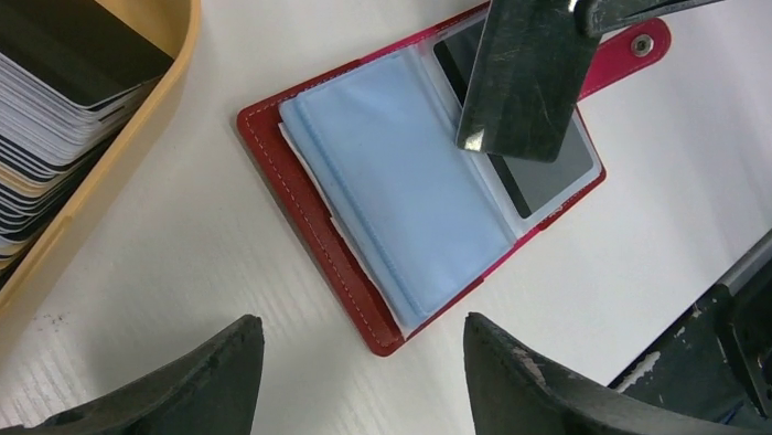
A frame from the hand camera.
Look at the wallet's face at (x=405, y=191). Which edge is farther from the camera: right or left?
Right
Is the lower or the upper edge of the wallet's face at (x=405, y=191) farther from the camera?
Upper
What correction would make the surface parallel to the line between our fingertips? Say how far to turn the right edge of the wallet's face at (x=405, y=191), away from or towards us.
Turn it towards us by 27°
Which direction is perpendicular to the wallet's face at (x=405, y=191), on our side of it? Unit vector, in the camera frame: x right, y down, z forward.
(0.49, -0.22, -0.85)
